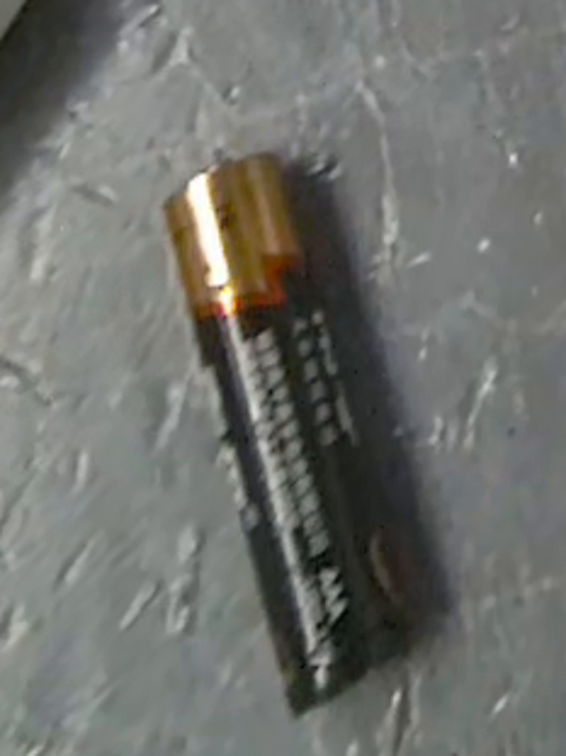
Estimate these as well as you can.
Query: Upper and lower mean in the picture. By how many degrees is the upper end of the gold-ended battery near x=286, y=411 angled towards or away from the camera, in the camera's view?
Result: away by 7 degrees
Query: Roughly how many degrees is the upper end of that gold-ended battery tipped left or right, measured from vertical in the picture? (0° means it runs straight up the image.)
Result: left by 15 degrees
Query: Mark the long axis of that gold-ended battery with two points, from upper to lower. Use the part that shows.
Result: x=219, y=164 and x=358, y=678
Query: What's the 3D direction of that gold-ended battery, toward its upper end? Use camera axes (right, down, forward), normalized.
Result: [-0.37, -0.92, 0.13]
